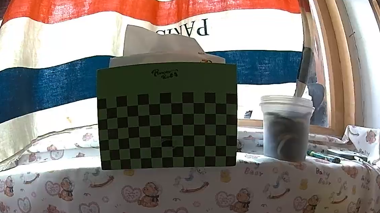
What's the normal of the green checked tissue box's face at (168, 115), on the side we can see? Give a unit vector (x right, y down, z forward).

[0.08, -0.05, -1.00]

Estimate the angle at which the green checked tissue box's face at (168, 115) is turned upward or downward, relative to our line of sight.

0 degrees

